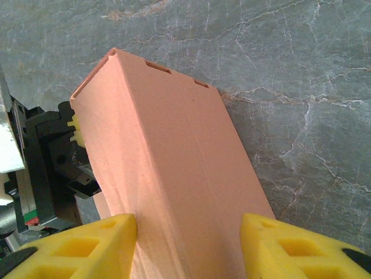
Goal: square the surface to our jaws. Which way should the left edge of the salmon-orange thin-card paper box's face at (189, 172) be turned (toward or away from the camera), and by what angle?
turn it 47° away from the camera
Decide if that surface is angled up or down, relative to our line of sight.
up
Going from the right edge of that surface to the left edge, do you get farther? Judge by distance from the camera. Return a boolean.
false
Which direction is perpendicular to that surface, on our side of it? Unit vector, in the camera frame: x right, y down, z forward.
[0.73, -0.41, -0.55]
